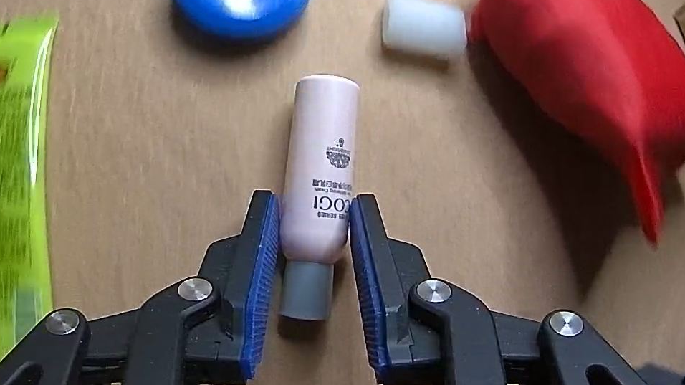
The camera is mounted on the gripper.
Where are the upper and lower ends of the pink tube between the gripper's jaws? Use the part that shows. (x=332, y=75) and (x=300, y=328)
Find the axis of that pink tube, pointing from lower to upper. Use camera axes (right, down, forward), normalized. [0.11, -0.99, 0.11]
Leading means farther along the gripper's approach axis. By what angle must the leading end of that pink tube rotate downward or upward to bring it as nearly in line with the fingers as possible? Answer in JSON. {"turn": "down", "degrees": 55}
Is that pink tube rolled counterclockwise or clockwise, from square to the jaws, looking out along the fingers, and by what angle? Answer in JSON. {"direction": "CW", "degrees": 9}
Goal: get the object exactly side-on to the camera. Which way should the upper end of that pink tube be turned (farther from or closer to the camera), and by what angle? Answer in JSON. {"turn": "closer", "degrees": 5}
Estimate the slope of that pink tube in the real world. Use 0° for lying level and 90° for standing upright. 3°
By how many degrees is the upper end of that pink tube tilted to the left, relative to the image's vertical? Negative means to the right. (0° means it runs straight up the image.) -7
